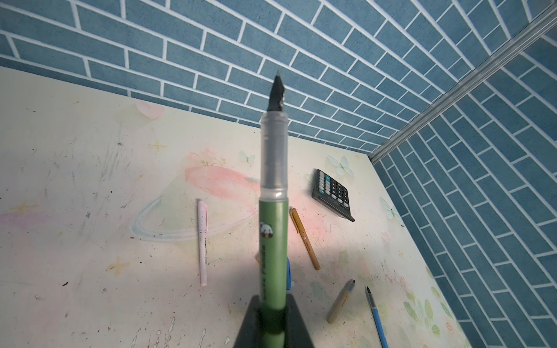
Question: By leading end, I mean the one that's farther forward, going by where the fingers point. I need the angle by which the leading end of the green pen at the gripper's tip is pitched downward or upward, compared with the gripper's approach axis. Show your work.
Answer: Ends: upper (276, 74); lower (270, 347)
Axis, lower to upper (right, down, forward): (0.02, -1.00, 0.01)
Fingers: (-0.05, -0.38, 0.92)
Result: Upward by 67°.

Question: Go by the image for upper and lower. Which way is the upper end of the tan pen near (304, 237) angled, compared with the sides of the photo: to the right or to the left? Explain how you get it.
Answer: Ends: upper (291, 208); lower (319, 269)
Result: To the left.

